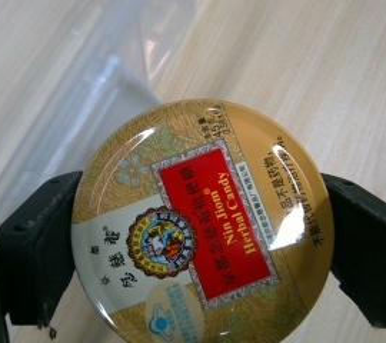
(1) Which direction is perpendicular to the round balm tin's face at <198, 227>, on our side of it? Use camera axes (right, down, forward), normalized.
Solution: [0.07, -0.08, -1.00]
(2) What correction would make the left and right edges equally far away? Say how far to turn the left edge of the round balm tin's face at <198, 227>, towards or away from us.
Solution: Turn it away from us by 5 deg.
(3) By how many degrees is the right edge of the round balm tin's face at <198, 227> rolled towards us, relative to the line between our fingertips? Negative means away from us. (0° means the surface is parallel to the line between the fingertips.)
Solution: 1
